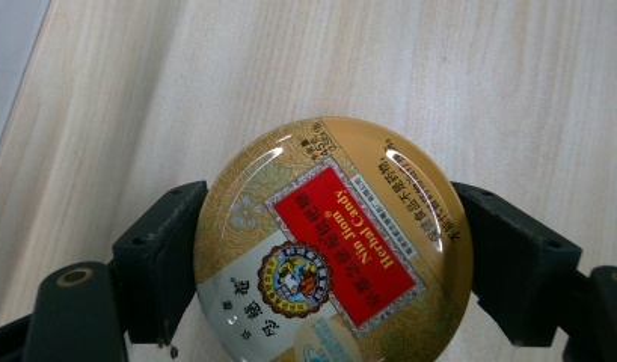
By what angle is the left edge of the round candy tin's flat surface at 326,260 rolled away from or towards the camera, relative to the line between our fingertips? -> Away by 1 deg
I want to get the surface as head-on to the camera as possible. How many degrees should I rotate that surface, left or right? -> Turn it left by 4 deg
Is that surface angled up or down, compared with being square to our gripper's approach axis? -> Up
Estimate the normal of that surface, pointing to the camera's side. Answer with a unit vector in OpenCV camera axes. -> x=0.02, y=-0.10, z=-1.00
